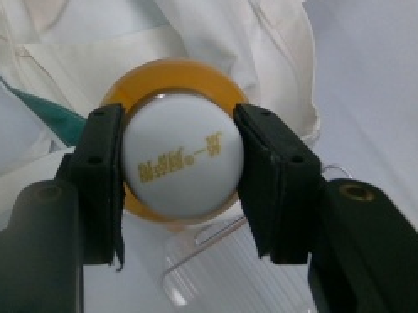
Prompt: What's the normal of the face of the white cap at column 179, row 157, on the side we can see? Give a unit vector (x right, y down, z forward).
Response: [0.21, 0.14, -0.97]

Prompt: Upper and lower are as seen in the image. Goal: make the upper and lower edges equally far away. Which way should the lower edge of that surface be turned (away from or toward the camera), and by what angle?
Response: Turn it 8 deg toward the camera.

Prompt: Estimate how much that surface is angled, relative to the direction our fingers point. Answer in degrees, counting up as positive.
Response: 16

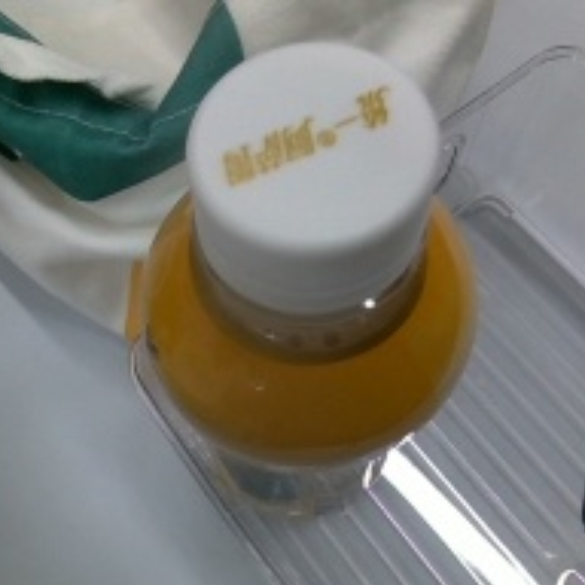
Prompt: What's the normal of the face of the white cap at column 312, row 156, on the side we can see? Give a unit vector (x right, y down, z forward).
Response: [0.01, -0.38, -0.93]

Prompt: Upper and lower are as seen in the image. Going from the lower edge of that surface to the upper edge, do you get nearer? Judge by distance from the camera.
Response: Nope.

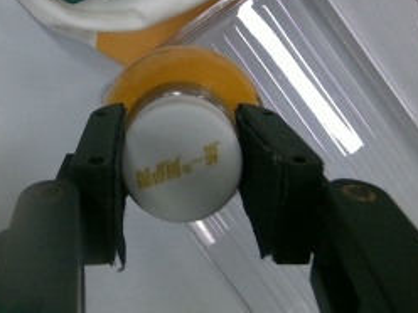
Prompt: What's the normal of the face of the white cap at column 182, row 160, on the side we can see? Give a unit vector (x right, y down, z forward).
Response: [0.14, 0.25, -0.96]

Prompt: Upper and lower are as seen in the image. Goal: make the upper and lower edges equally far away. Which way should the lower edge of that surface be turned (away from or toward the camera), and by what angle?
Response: Turn it 15 deg toward the camera.

